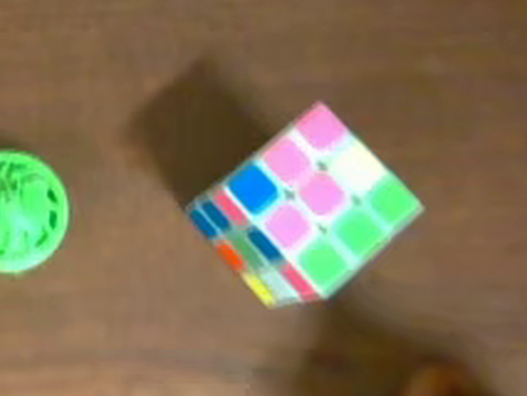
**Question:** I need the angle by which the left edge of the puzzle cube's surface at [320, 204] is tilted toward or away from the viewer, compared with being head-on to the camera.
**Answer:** 24° toward.

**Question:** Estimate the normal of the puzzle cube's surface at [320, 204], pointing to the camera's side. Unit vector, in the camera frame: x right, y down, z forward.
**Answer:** x=0.35, y=-0.20, z=-0.92

